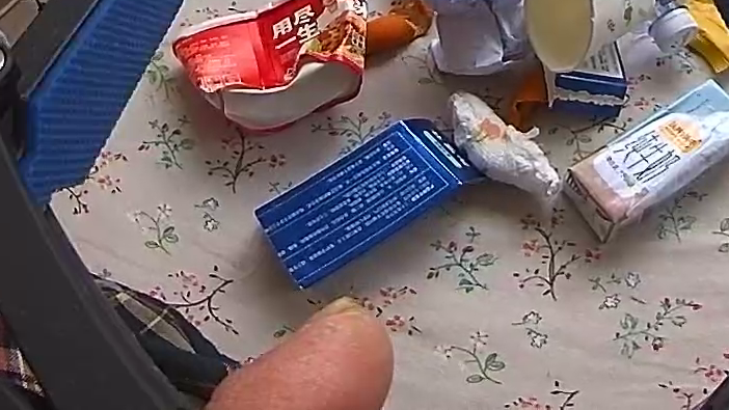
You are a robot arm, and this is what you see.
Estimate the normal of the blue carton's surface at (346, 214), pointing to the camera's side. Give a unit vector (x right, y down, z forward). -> (-0.06, -0.29, -0.96)
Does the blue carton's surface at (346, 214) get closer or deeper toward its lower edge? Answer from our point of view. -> Closer
